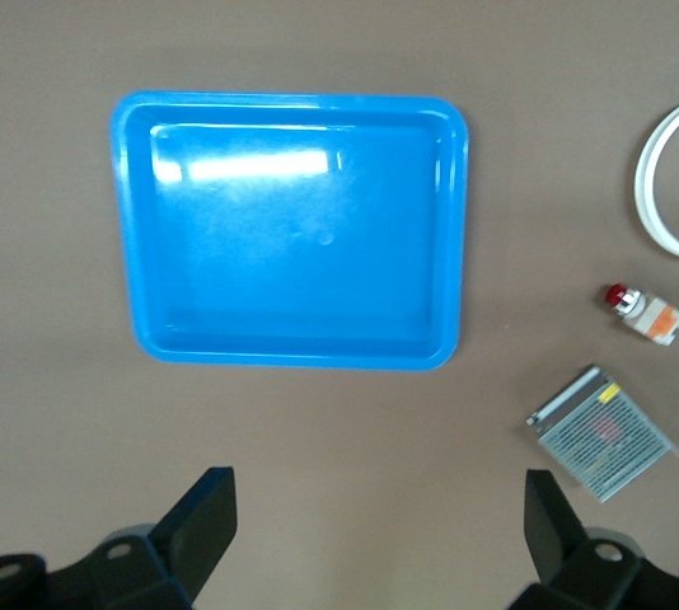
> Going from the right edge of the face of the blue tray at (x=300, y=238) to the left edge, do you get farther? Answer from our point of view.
yes
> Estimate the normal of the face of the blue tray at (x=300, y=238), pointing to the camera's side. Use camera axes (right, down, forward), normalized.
(-0.14, 0.23, -0.96)
